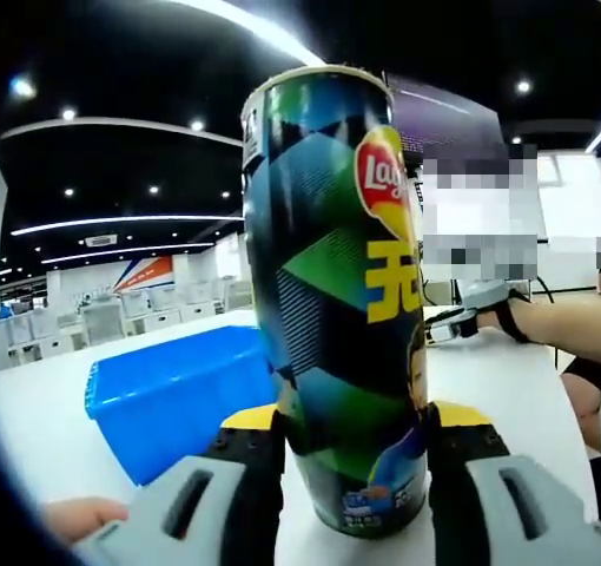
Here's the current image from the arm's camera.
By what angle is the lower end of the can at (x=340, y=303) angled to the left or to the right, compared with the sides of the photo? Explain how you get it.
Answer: Ends: lower (x=380, y=536); upper (x=312, y=66)
Result: To the right by 8 degrees
